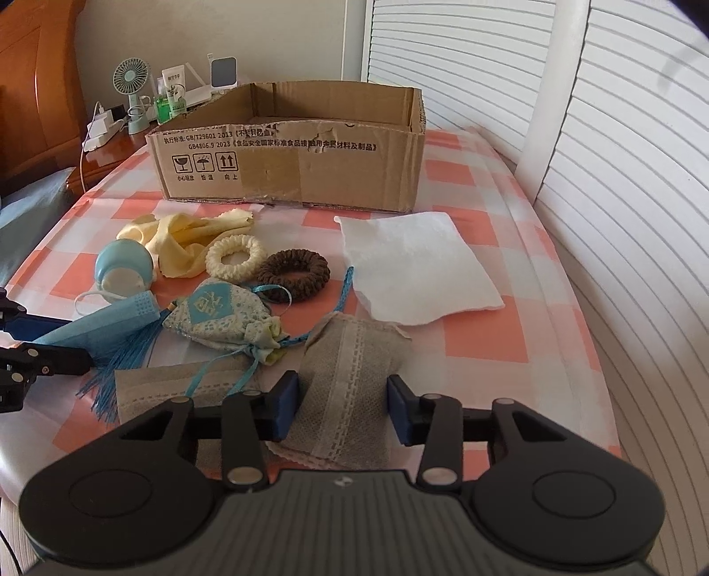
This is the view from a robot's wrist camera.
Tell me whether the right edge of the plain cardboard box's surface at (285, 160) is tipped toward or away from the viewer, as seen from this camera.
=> Toward.
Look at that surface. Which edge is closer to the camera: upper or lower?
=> Upper.
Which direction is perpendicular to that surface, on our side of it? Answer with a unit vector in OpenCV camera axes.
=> (-0.13, 0.71, -0.69)
